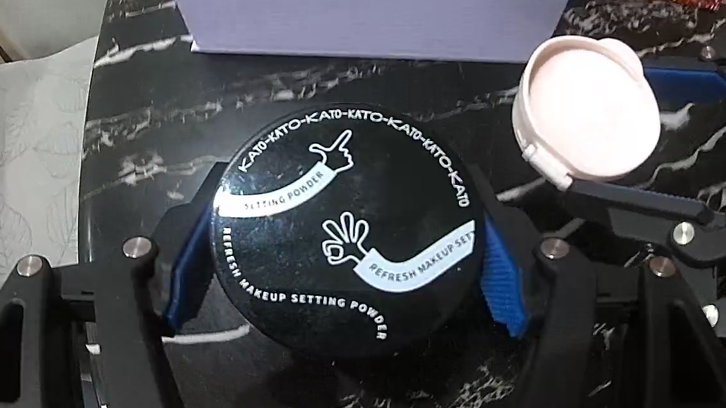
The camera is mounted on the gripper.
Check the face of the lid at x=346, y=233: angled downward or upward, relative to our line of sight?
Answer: up
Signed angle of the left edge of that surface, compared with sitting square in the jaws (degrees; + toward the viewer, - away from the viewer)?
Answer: 0
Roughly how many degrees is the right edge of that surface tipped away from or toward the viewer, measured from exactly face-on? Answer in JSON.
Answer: {"direction": "away", "degrees": 1}
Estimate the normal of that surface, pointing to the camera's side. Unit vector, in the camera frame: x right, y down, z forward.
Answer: (0.05, -0.29, -0.95)
